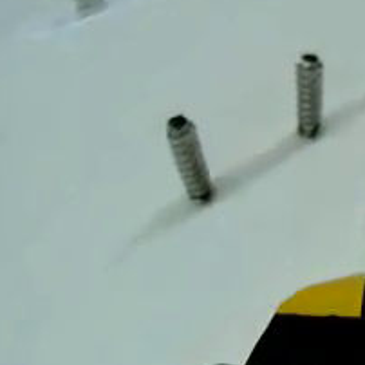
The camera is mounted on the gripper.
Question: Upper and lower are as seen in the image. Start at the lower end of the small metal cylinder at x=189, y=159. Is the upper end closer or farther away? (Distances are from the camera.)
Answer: Closer.

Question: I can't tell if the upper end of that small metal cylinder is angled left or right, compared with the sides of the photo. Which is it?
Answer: Left.

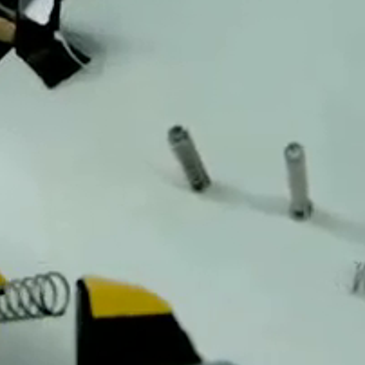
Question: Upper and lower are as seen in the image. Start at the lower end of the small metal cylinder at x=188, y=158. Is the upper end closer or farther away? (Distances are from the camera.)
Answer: Closer.

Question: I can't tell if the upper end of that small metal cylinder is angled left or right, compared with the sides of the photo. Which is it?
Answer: Left.

